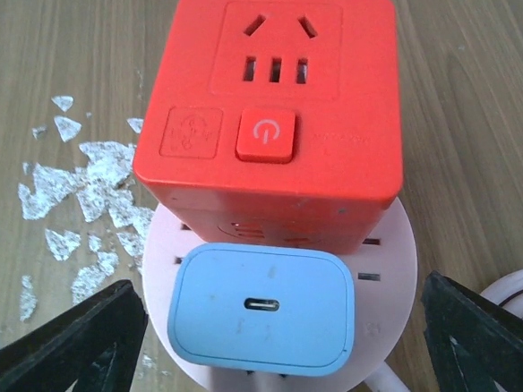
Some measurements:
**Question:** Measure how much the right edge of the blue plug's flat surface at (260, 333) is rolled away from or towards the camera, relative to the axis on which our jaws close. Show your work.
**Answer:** Normal (right, down, forward): (-0.09, -0.33, -0.94)
Line between the fingertips: (1.00, -0.01, -0.06)
Result: 2 deg towards

